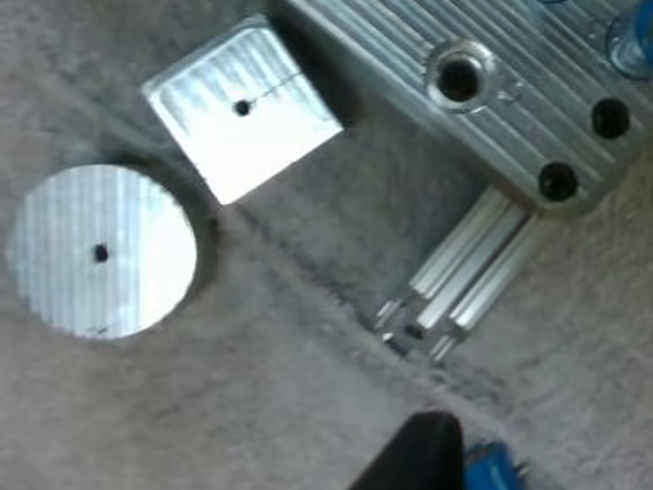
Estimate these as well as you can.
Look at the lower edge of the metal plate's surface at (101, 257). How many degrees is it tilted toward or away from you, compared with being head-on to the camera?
away from me by 8°
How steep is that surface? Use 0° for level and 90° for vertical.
0°
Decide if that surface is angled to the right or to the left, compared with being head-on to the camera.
to the left
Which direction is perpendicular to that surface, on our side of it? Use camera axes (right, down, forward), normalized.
[-0.11, 0.12, -0.99]
